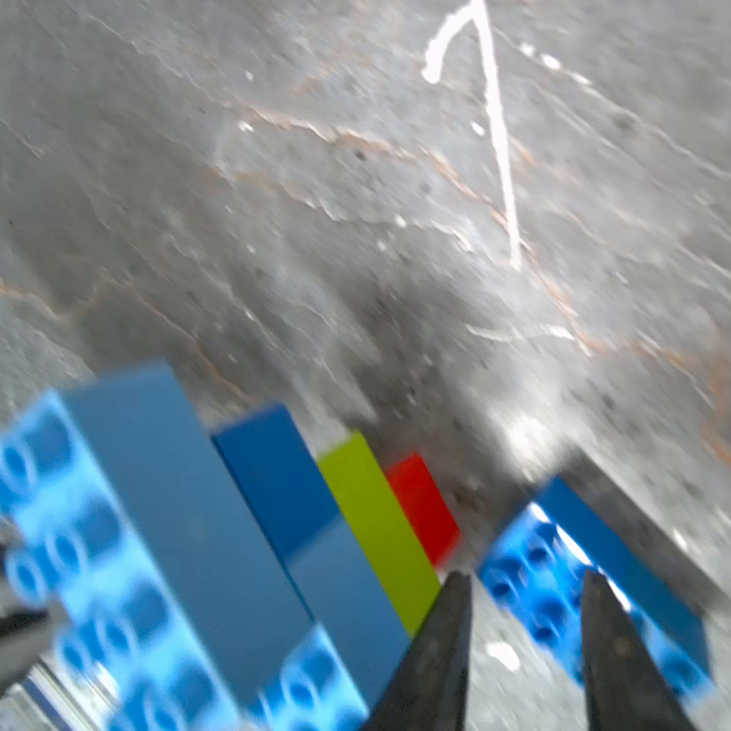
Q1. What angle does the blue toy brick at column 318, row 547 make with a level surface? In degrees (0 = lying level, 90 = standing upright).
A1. 4 degrees.

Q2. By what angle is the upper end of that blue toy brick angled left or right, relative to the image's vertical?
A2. Left by 29 degrees.

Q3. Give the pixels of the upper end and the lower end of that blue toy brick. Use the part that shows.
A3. column 247, row 417 and column 394, row 685

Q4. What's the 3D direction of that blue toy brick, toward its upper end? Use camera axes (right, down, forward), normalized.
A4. (-0.48, -0.86, 0.18)

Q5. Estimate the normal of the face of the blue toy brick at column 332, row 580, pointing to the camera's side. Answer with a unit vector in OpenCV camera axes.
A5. (0.60, -0.48, -0.64)

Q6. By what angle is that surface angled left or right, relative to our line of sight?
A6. Right by 34 degrees.

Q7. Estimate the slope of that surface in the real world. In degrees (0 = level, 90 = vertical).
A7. 88 degrees.

